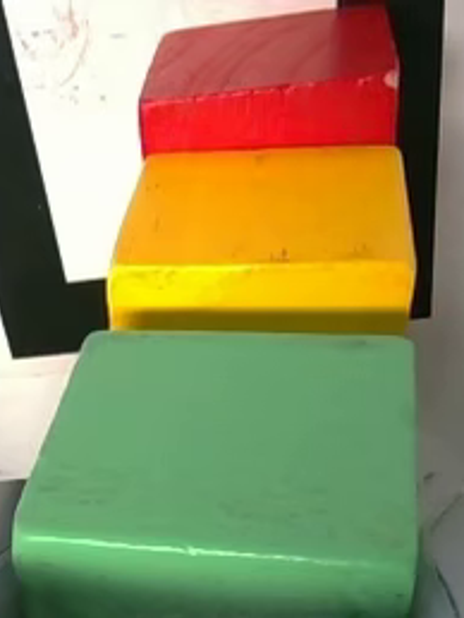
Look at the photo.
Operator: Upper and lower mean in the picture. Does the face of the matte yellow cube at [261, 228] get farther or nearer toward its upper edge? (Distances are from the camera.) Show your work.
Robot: Normal (right, down, forward): [-0.04, -0.85, -0.53]
Result: Farther.
